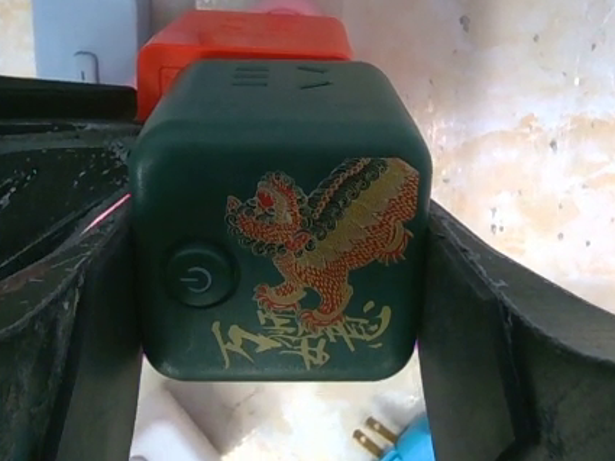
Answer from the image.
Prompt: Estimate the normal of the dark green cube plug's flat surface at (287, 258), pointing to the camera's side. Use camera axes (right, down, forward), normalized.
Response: (0.06, 0.43, -0.90)

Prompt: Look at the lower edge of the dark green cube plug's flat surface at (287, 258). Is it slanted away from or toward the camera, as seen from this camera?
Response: Away from the camera

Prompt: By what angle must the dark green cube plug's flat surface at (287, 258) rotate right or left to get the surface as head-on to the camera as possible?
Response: Turn it left by 2 degrees

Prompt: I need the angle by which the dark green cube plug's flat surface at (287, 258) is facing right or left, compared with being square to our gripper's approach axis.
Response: Right by 3 degrees

